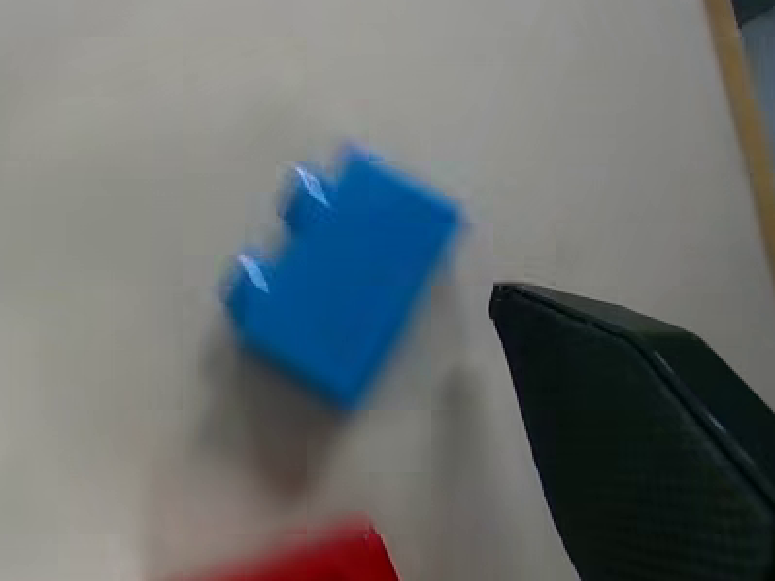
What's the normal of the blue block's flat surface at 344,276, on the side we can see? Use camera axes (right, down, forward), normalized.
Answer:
(0.10, -0.25, -0.96)
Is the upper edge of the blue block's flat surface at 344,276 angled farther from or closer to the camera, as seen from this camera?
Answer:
Farther.
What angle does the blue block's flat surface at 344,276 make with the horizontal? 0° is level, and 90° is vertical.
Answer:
2 deg.
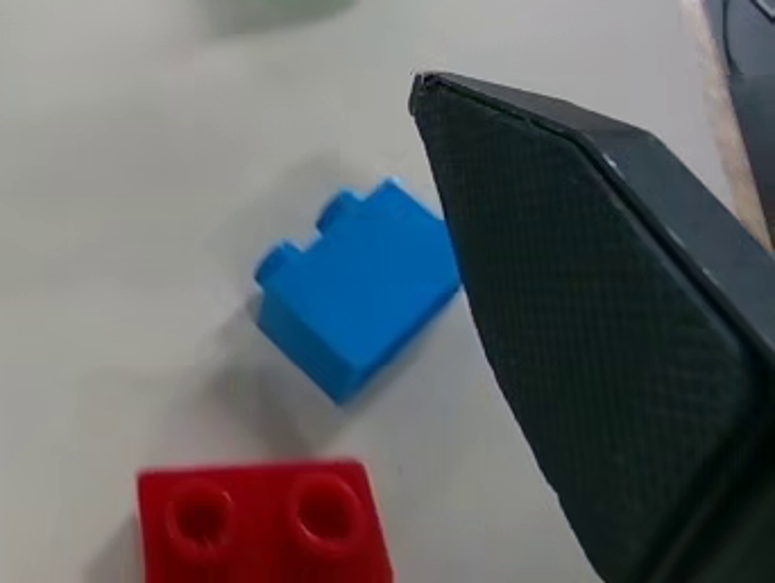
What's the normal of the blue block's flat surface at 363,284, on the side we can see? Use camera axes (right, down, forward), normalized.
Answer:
(0.20, -0.45, -0.87)
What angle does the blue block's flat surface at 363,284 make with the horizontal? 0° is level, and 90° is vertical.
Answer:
1 deg.
